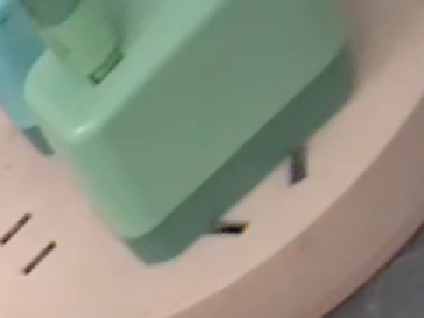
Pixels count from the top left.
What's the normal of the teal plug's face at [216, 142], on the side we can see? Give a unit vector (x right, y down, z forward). x=0.54, y=0.51, z=-0.67
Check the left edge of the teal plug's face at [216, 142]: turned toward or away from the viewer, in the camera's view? Toward the viewer
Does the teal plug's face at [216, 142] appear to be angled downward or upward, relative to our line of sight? Downward
